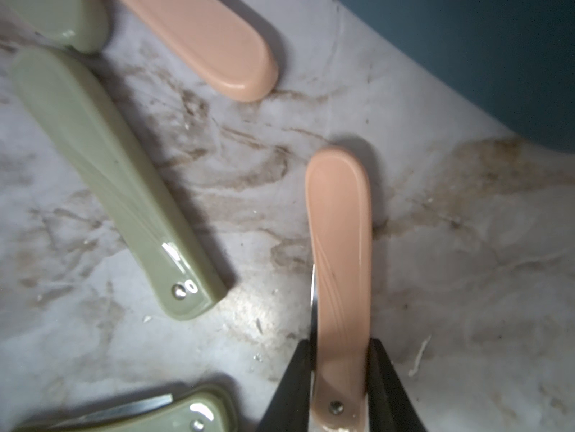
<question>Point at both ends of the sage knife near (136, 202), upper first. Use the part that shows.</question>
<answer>(38, 45) and (205, 312)</answer>
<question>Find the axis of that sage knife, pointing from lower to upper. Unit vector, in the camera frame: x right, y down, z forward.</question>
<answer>(-0.52, -0.85, 0.03)</answer>
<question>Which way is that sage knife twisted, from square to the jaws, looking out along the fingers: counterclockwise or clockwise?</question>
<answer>Counterclockwise</answer>
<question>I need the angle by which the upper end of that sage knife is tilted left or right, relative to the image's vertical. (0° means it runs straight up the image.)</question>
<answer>Left by 32°</answer>
